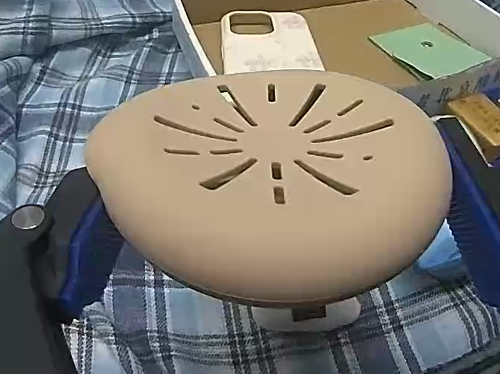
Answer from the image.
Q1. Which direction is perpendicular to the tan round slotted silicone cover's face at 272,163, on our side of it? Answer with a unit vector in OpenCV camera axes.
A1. x=-0.05, y=-0.73, z=-0.69

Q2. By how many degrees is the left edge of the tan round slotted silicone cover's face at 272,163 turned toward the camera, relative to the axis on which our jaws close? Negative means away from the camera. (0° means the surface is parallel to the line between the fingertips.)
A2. -1

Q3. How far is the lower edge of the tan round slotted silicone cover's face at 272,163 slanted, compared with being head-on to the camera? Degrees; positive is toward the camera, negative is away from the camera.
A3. 49

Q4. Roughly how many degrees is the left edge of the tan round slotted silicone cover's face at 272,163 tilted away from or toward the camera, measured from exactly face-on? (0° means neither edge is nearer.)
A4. 2 deg away

